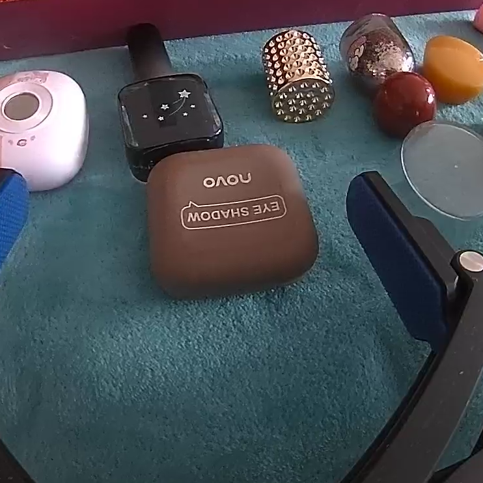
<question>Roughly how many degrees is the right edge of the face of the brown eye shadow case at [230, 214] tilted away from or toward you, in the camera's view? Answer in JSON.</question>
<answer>{"direction": "away", "degrees": 3}</answer>
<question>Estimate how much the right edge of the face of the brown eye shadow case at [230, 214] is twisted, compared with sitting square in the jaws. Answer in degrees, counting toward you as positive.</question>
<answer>4</answer>
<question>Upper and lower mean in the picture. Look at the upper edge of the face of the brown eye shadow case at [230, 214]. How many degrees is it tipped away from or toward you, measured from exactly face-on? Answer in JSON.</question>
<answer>{"direction": "away", "degrees": 27}</answer>
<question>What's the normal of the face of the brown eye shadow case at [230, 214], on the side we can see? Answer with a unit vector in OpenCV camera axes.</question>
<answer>(0.06, -0.40, -0.91)</answer>
